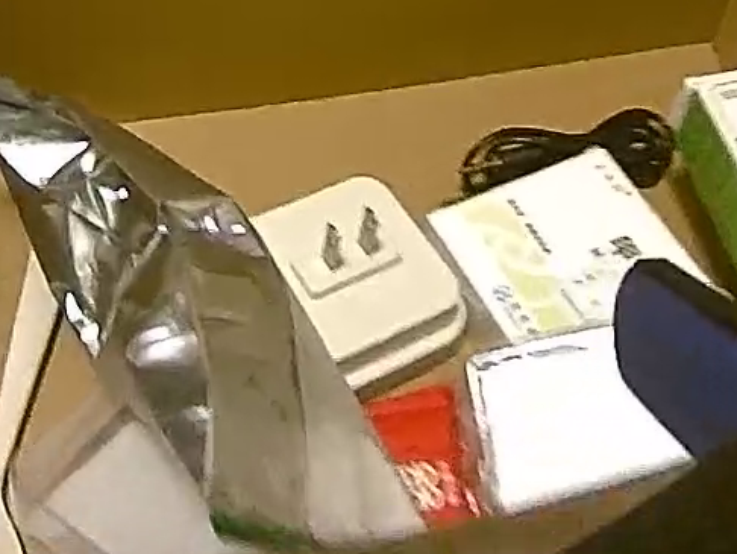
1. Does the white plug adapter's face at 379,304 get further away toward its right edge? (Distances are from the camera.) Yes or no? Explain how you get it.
Normal (right, down, forward): (0.21, -0.50, -0.84)
Result: Yes.
